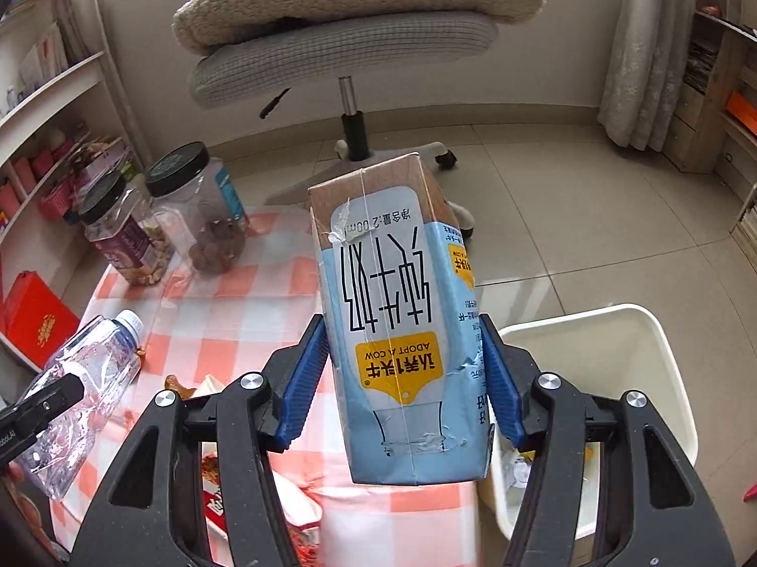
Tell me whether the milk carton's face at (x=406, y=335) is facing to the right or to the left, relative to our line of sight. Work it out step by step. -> Normal (right, down, forward): (-0.30, -0.09, -0.95)
Result: To the left.
